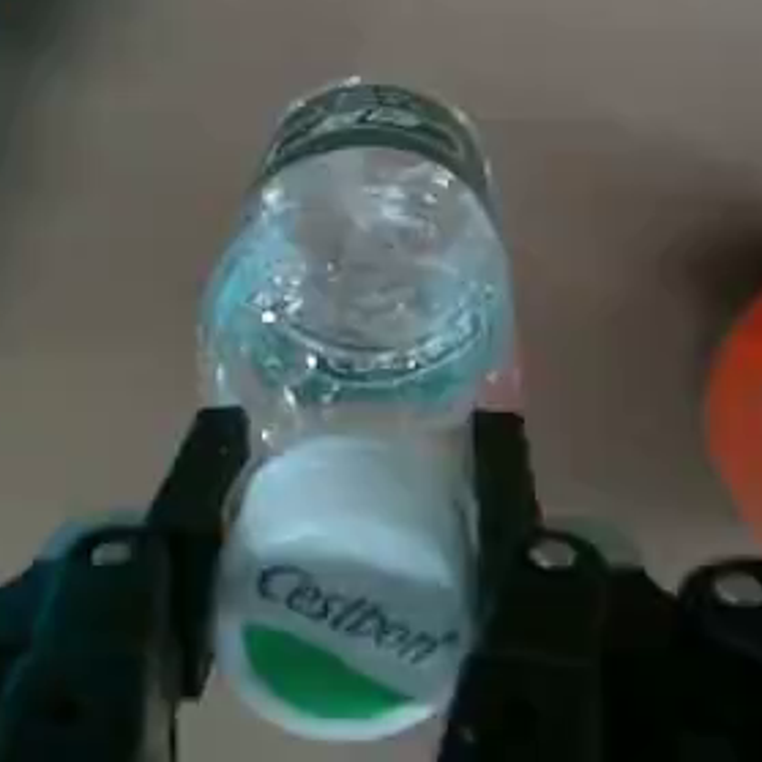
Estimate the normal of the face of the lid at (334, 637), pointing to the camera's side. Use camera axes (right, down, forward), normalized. (-0.05, 0.45, -0.89)
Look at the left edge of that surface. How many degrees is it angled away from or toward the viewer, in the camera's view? 6° away.
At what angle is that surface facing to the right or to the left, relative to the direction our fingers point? 0°.
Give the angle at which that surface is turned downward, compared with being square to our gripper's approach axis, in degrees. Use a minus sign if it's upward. 6
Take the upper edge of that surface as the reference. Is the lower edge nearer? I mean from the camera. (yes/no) No.
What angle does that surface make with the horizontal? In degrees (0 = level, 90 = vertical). 4°.
